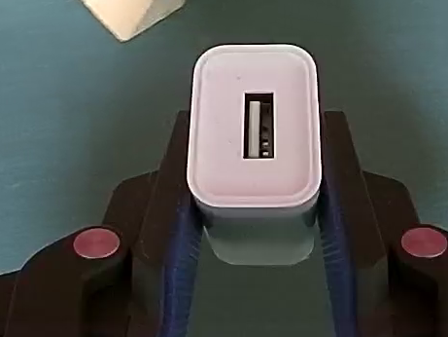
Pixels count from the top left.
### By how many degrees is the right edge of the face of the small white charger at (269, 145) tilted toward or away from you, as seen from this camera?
0 degrees

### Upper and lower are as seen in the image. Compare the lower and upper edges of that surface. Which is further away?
upper

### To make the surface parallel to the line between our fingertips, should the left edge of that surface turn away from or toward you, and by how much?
turn it toward me by 1 degree

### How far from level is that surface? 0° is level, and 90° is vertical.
8 degrees

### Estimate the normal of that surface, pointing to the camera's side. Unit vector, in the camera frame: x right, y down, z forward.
x=-0.07, y=-0.34, z=-0.94

